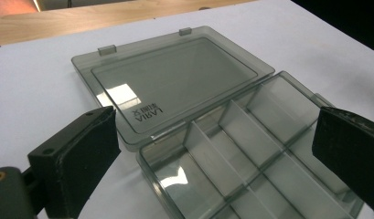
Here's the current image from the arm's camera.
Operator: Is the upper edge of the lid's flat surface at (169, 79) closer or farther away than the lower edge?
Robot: farther away
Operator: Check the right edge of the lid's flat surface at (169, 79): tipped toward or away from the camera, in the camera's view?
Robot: away from the camera
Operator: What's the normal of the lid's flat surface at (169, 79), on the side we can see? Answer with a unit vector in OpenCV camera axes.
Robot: (0.18, -0.61, -0.77)
